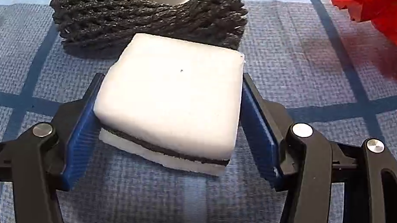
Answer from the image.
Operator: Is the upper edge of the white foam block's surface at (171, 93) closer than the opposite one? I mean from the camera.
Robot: No.
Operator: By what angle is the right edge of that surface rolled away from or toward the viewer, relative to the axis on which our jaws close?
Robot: Toward the viewer by 1°.
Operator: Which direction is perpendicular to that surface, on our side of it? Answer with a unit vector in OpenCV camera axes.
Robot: (0.07, -0.52, -0.85)
